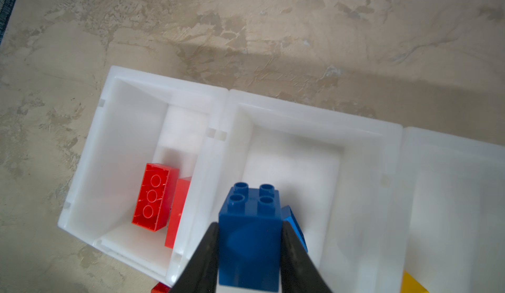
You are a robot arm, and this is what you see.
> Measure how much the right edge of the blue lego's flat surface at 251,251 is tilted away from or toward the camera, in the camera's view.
4° toward
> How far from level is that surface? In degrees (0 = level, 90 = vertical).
11°
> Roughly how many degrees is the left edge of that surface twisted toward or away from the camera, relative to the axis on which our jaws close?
4° away
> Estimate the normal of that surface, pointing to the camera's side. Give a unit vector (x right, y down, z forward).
(-0.05, 0.04, -1.00)
